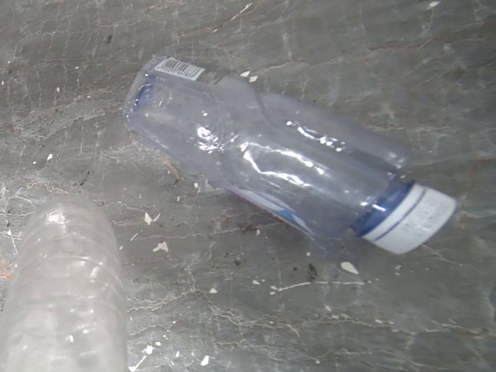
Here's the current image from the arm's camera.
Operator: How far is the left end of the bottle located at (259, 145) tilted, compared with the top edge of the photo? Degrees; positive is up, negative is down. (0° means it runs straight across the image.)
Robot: 27
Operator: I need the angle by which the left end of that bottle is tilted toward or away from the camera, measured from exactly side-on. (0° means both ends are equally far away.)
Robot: 6 degrees away.
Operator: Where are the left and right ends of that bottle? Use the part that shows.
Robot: (133, 81) and (434, 233)
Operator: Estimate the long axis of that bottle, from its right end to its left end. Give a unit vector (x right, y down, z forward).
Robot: (-0.83, -0.55, 0.05)
